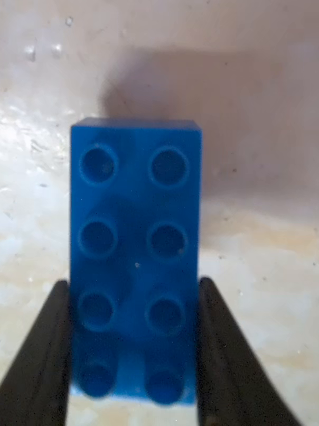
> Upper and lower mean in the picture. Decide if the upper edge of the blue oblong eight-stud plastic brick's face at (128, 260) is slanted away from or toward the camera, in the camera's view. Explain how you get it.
Normal (right, down, forward): (0.01, 0.31, -0.95)
Result: toward the camera
